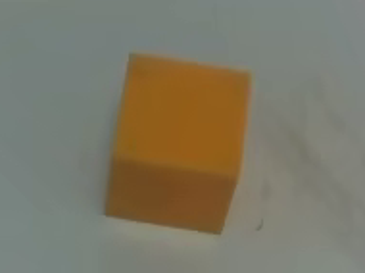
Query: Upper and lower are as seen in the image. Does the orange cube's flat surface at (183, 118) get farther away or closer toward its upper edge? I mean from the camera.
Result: farther away
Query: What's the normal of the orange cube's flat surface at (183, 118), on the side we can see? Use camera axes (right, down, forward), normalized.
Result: (0.08, -0.49, -0.87)
